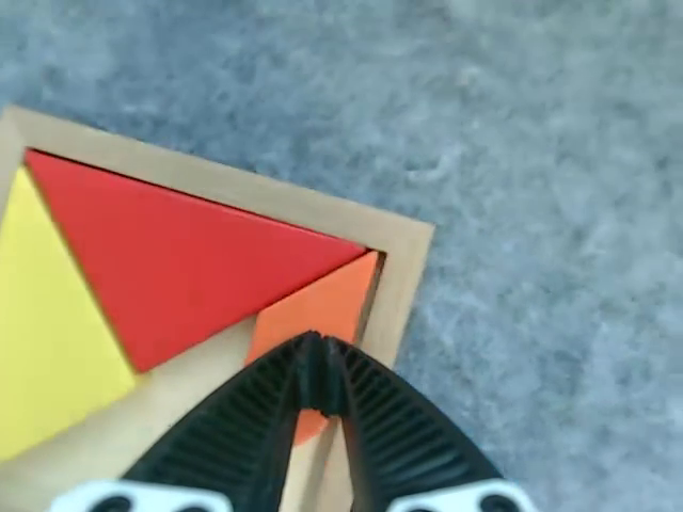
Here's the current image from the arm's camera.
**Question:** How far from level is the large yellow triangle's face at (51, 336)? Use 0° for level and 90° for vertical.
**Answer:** 1°

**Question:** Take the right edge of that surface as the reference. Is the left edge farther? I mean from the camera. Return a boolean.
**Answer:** true

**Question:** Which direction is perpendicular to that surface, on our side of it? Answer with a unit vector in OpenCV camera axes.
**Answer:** x=-0.12, y=0.03, z=-0.99

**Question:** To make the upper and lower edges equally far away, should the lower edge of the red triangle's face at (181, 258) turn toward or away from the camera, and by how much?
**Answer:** turn it toward the camera by 1°

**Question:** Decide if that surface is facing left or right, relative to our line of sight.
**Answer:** left

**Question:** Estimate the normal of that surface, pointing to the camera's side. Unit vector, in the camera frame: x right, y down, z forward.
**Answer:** x=-0.11, y=0.01, z=-0.99

